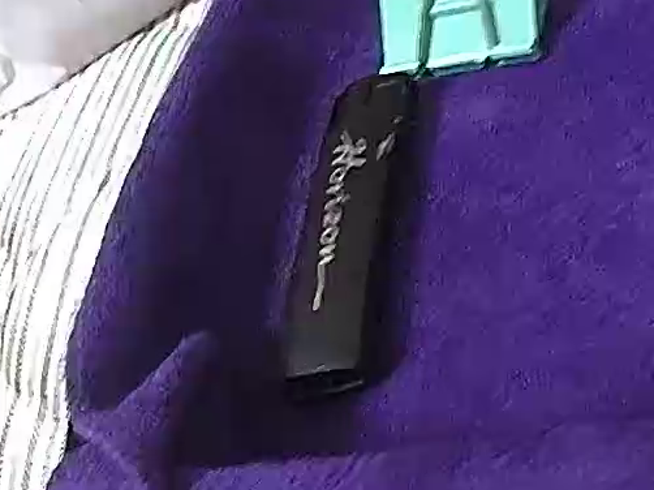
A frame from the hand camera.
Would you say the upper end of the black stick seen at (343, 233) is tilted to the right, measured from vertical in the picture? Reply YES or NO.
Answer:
YES
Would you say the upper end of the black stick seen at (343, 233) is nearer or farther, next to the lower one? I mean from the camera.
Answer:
farther
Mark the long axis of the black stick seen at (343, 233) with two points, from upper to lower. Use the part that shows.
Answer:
(385, 69) and (315, 400)
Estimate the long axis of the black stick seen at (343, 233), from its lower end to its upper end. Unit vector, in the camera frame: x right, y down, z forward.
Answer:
(0.17, -0.81, 0.56)
